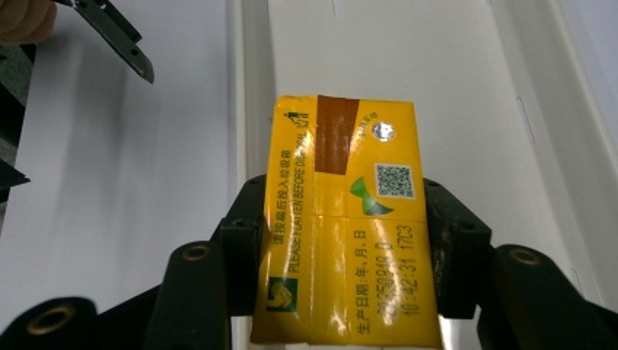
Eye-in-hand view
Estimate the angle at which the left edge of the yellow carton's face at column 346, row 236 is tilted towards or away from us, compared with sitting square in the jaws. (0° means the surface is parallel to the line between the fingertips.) Away from us by 1 degree.
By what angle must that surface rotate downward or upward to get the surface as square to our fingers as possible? Turn it downward by 39 degrees.
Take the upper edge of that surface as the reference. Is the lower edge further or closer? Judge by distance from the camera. Closer.
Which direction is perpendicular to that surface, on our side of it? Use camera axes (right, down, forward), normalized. [0.00, -0.35, -0.94]
